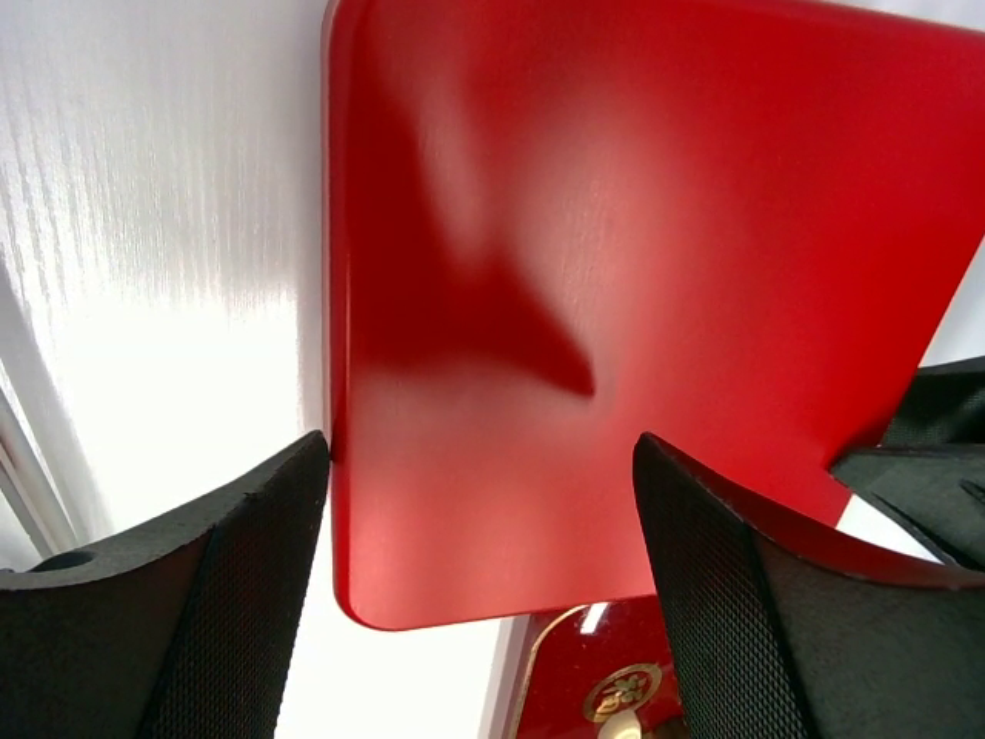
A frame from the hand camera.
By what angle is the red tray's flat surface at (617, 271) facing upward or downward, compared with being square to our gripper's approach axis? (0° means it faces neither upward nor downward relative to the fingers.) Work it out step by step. Normal (right, down, forward): (0.26, 0.47, -0.84)
Fingers: (-0.01, -0.77, 0.64)
Result: 21° upward.
